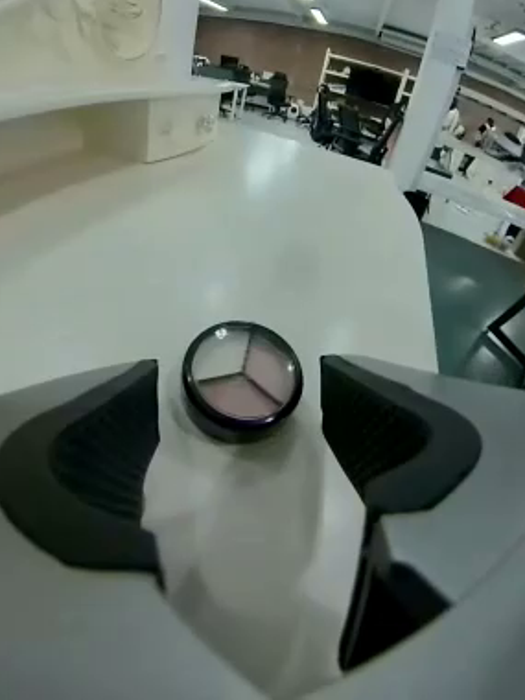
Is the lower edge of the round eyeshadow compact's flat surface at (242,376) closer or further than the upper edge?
Closer
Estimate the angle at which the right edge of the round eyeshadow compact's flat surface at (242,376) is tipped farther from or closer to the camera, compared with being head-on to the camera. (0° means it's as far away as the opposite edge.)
10 degrees farther
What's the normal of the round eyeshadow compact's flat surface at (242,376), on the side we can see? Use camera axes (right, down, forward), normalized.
x=0.21, y=-0.51, z=-0.83
